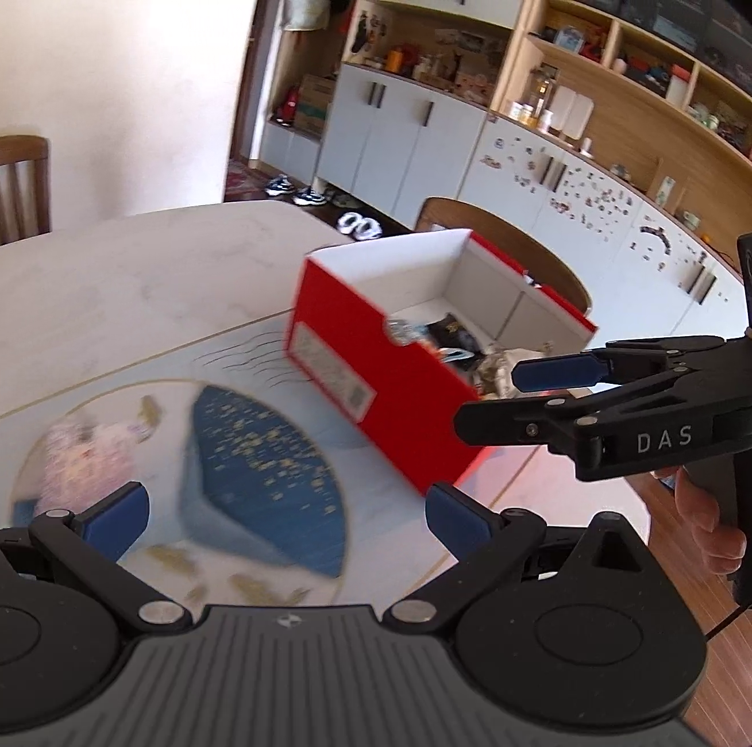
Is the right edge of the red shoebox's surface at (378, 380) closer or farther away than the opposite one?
Closer.

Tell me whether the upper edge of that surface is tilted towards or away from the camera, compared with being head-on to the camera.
Towards.

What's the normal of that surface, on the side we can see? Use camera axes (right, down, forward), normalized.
x=-0.65, y=0.31, z=-0.69

